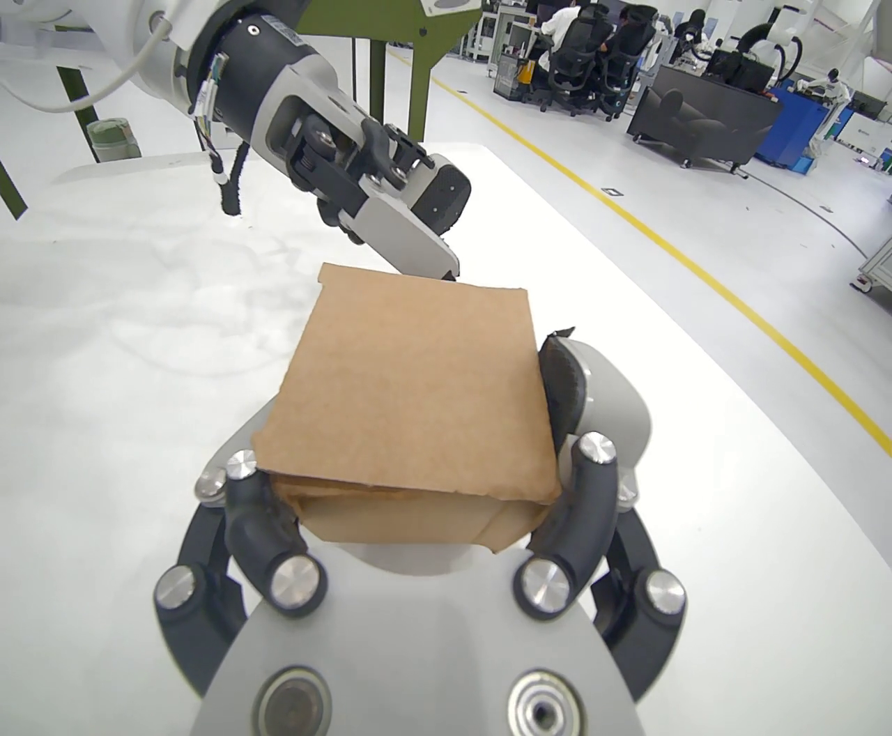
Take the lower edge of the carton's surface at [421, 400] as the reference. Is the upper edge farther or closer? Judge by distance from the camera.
farther

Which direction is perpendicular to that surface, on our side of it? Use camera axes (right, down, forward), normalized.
x=0.11, y=-0.59, z=-0.80

